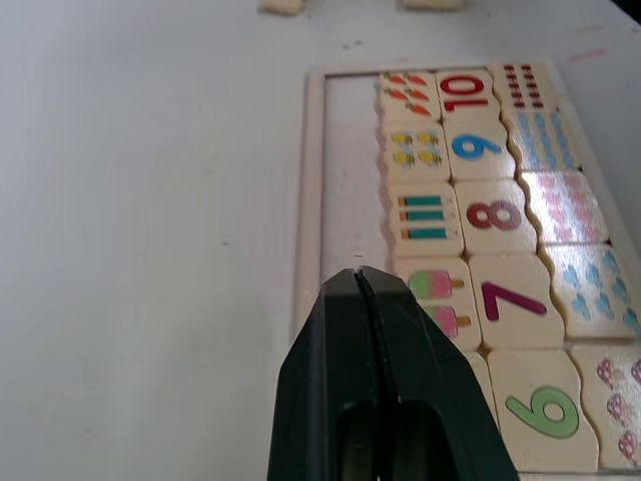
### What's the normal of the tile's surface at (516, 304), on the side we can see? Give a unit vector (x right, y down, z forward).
[-0.07, -0.50, -0.86]

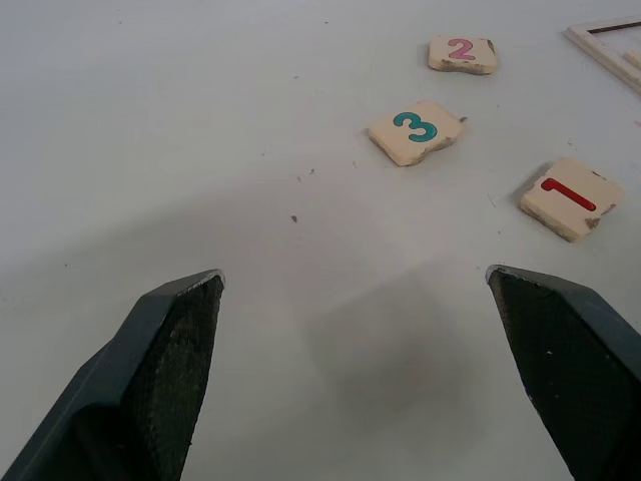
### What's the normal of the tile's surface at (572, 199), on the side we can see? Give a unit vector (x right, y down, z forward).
[0.02, -0.56, -0.83]

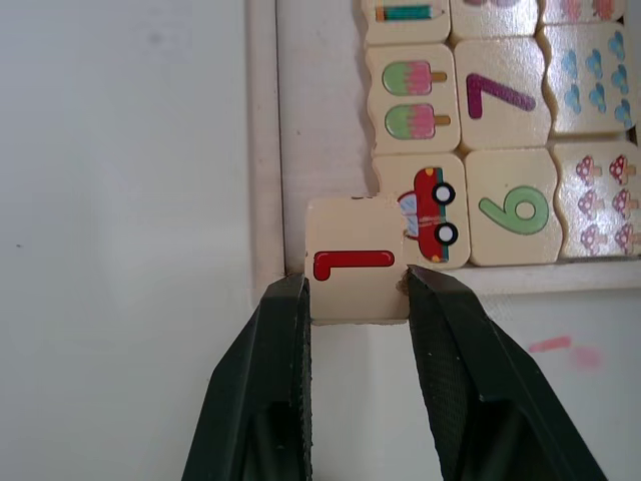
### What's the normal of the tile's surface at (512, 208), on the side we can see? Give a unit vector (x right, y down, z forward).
[-0.01, -0.08, -1.00]

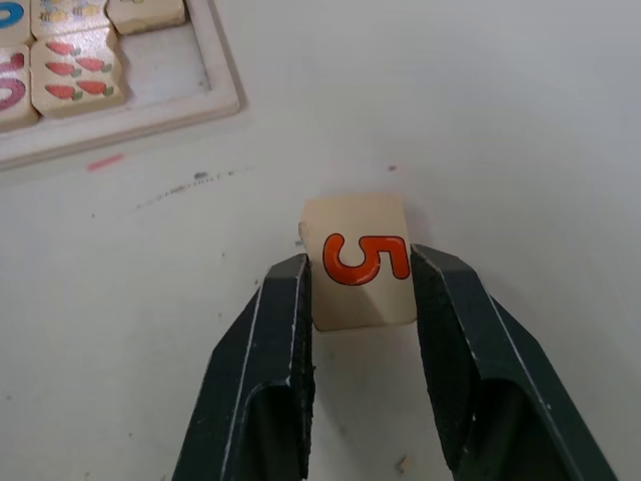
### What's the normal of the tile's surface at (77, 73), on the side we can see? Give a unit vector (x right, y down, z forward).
[0.03, -0.42, -0.91]

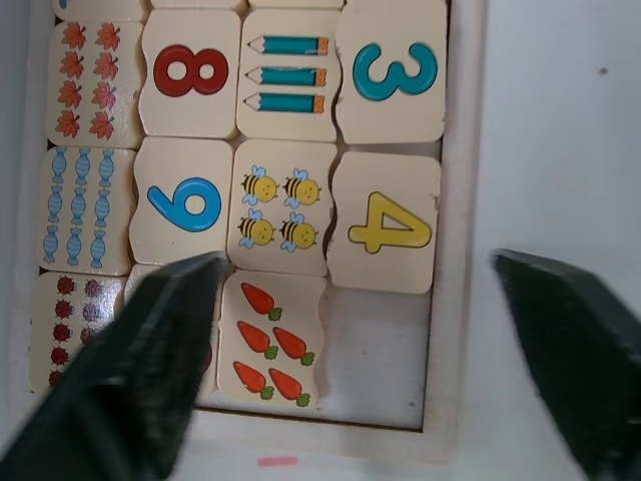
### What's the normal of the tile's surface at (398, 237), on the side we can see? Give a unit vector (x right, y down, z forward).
[-0.11, 0.07, -0.99]

